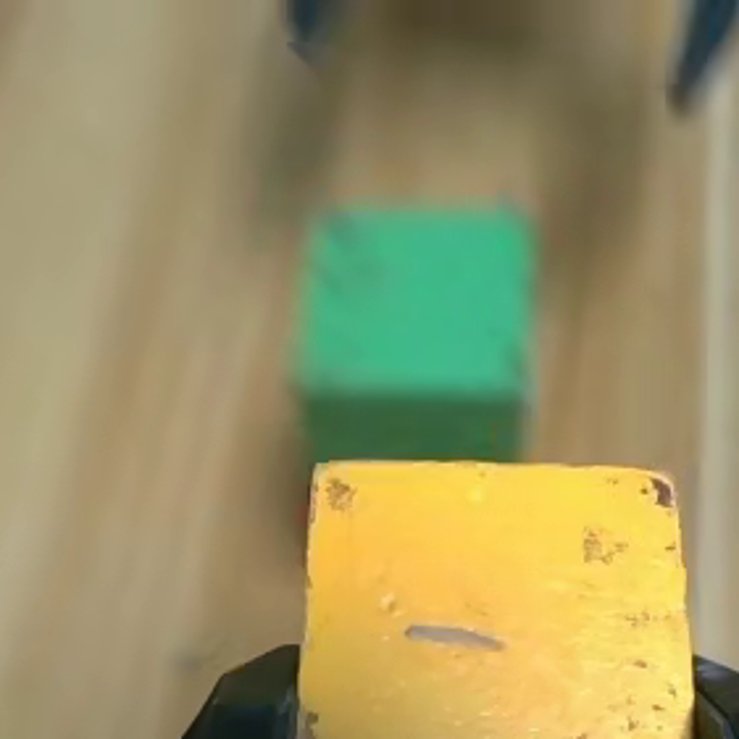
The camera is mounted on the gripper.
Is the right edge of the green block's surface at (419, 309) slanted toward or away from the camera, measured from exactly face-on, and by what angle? 3 degrees toward the camera
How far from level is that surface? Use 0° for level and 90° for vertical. 1 degree
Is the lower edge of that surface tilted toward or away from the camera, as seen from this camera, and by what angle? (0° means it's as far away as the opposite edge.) 40 degrees toward the camera
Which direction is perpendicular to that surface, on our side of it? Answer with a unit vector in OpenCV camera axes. (-0.08, -0.60, -0.79)
